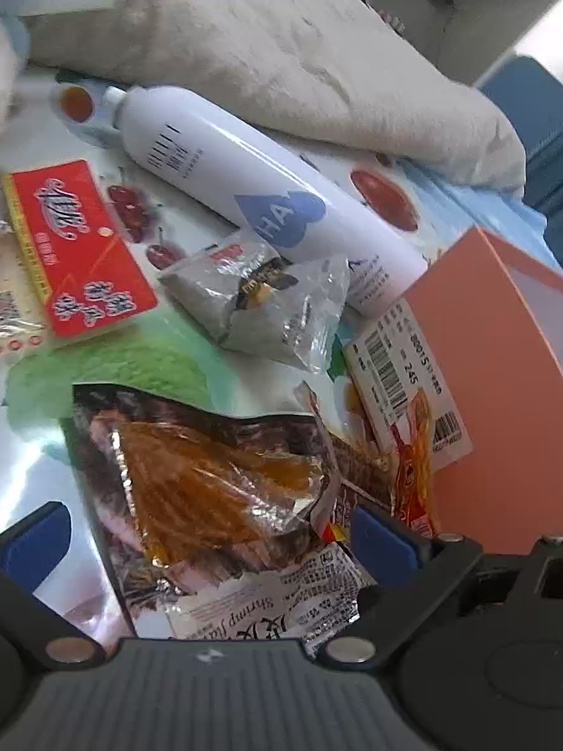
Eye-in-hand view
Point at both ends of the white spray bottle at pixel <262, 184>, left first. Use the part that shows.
<102, 99> and <411, 288>
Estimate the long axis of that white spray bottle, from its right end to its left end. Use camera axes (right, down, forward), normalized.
[-0.83, -0.51, -0.24]
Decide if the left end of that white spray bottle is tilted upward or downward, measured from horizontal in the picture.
upward
